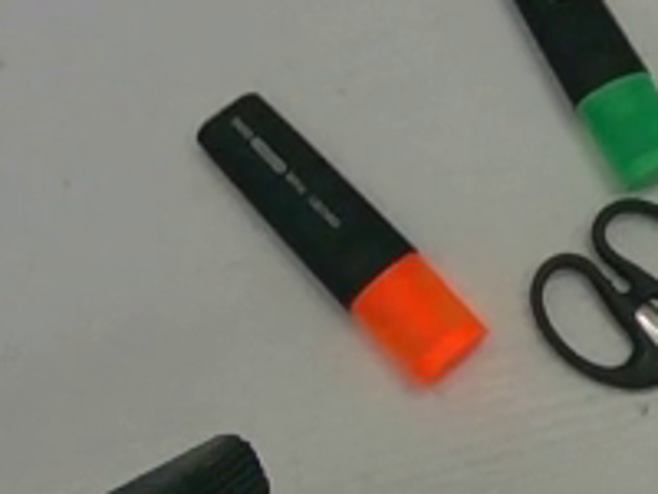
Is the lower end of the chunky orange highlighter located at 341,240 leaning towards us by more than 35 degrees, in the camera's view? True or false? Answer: false
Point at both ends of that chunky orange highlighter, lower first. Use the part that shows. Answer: 458,362 and 219,111
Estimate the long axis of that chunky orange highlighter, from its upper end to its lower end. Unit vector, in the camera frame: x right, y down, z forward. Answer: [0.63, 0.69, -0.35]
